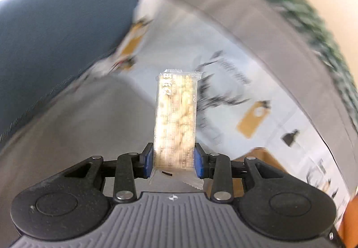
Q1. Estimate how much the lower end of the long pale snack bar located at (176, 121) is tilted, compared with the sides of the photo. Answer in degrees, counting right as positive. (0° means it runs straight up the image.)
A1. -3

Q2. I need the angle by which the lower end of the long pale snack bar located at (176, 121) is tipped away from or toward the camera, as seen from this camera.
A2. toward the camera by 8 degrees

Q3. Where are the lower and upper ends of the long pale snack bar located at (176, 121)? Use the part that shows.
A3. (174, 172) and (178, 69)

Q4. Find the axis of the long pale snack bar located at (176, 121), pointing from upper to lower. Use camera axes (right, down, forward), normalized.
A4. (-0.04, 0.99, -0.11)

